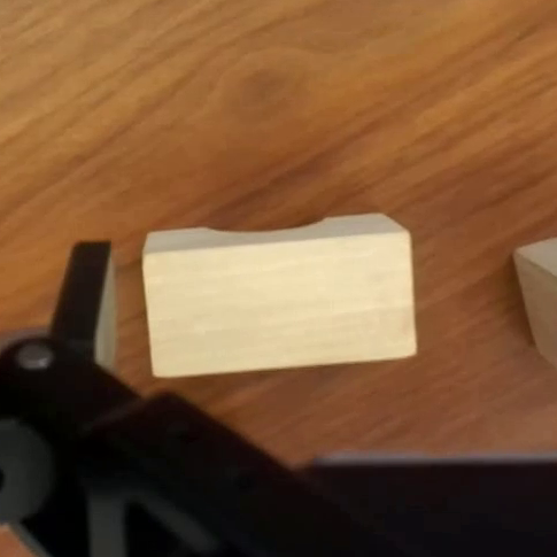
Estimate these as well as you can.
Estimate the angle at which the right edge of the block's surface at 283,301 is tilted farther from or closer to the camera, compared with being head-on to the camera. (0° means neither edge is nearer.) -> Farther from the camera by 3°.
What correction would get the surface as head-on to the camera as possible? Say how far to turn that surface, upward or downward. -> Turn it upward by 14°.
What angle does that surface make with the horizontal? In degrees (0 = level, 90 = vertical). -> 2°.
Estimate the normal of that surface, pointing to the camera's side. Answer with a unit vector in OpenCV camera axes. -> x=0.05, y=0.22, z=-0.97
